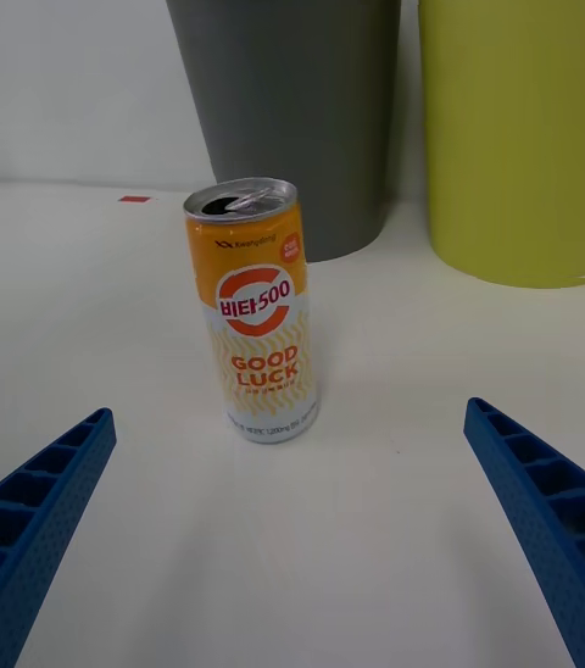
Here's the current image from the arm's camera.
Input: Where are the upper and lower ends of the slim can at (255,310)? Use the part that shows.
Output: (239,180) and (272,443)
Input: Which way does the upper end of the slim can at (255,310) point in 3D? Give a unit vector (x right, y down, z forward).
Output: (-0.07, -0.82, -0.57)
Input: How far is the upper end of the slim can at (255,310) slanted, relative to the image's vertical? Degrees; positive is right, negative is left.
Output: -7
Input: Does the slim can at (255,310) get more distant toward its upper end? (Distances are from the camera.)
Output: no
